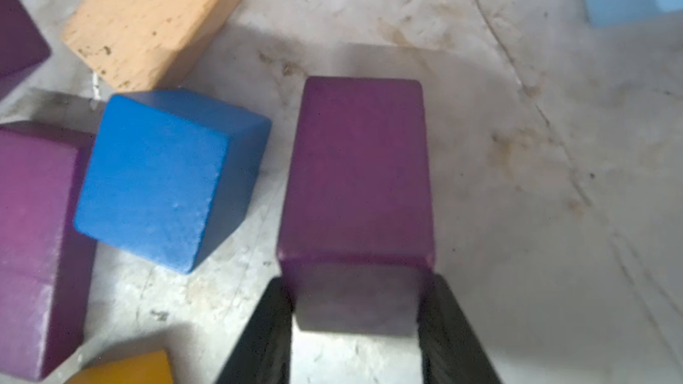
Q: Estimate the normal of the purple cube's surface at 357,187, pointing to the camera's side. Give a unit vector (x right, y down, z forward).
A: x=0.01, y=-0.46, z=-0.89
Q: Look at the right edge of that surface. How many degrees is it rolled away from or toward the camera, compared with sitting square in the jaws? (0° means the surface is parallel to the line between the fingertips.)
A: Away from the camera by 2 degrees.
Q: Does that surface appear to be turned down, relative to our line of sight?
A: No.
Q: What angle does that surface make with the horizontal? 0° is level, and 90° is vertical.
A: 43 degrees.
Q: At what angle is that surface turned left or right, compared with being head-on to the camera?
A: Right by 2 degrees.
